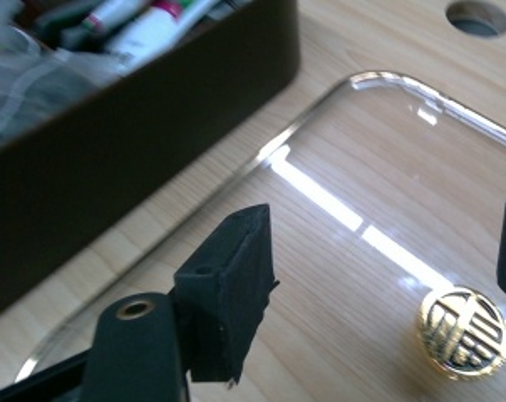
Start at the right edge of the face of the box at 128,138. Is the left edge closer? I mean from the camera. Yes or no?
Yes.
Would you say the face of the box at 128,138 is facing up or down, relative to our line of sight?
Down.
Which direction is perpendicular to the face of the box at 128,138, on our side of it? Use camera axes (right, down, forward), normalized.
(0.71, 0.54, -0.45)
